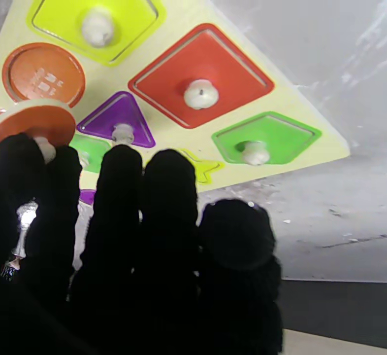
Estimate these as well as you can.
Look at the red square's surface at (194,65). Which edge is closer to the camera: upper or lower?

the upper edge

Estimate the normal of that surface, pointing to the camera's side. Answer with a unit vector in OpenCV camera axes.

x=-0.01, y=0.86, z=-0.50

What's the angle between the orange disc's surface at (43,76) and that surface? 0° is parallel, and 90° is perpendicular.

1°

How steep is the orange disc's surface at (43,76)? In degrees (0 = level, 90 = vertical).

2°

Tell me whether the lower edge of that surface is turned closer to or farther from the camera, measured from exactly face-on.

farther from the camera

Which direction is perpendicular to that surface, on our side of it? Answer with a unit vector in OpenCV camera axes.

x=-0.04, y=0.86, z=-0.51

